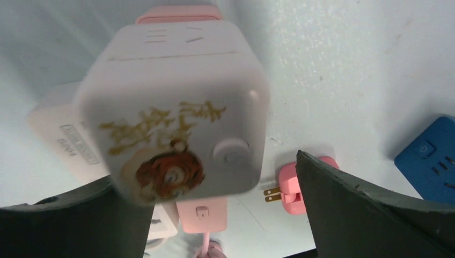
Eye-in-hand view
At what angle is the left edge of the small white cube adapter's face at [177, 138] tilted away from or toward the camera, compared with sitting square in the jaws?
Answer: toward the camera by 6°
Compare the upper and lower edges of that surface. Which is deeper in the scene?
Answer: the lower edge
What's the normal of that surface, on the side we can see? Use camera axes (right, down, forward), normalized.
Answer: [0.10, 0.54, -0.83]
